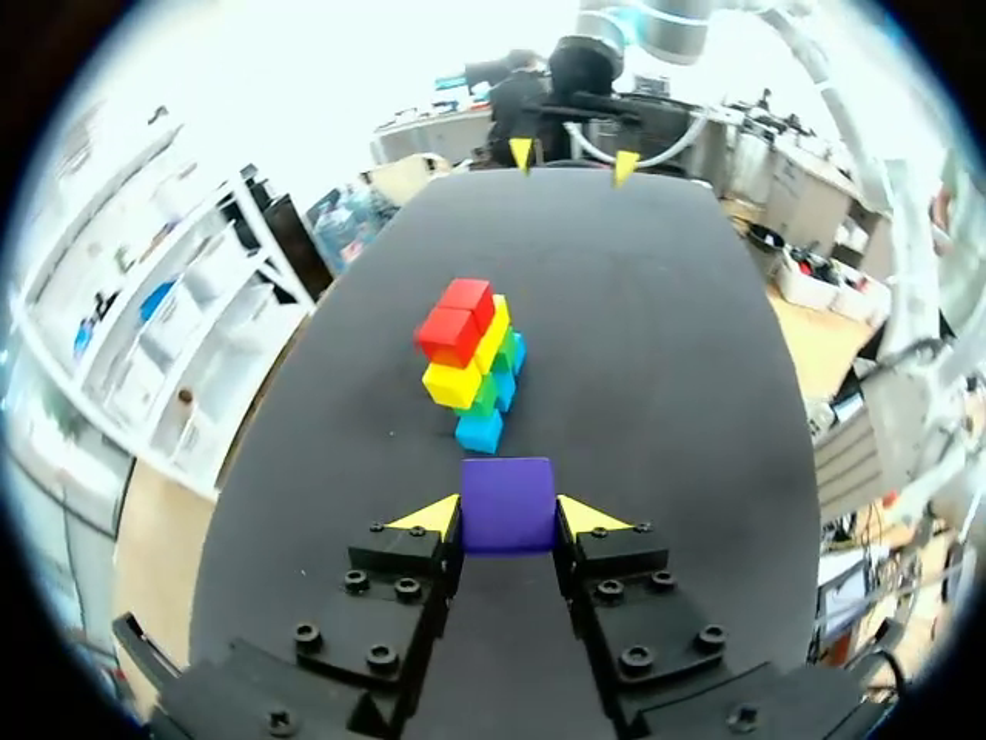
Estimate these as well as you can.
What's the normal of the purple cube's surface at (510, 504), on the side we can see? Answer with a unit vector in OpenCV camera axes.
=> x=-0.01, y=-0.67, z=-0.74
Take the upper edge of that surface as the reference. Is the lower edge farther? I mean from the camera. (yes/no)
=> No
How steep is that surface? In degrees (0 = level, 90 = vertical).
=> 11°
